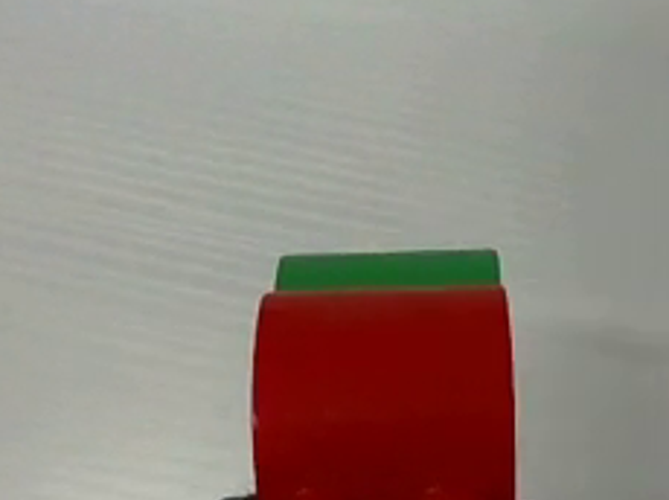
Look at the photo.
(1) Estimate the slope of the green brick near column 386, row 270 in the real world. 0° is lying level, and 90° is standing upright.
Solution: 17°.
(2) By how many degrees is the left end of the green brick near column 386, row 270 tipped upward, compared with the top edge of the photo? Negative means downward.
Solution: -2
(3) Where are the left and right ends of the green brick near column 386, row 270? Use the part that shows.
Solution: column 274, row 274 and column 499, row 267
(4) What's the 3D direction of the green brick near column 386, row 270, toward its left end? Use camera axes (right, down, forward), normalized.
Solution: (-1.00, 0.03, 0.01)
